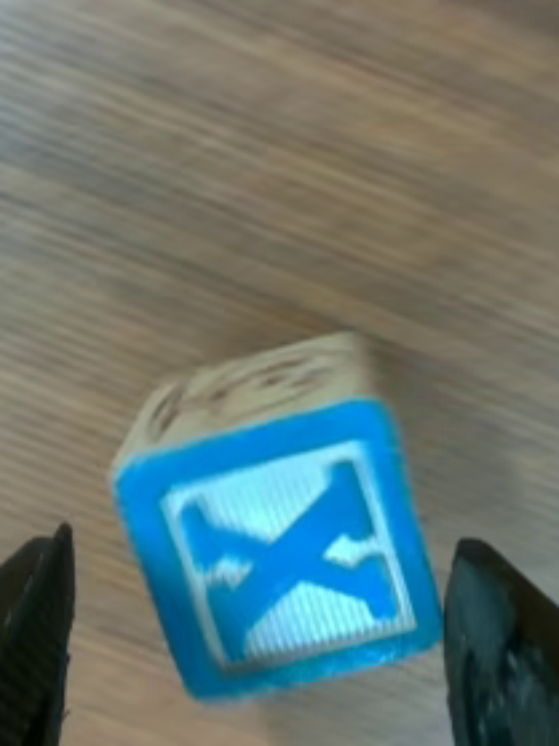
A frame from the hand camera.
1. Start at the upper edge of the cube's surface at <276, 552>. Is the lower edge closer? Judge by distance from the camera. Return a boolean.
false
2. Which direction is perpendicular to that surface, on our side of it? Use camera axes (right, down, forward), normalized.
[-0.01, 0.24, -0.97]
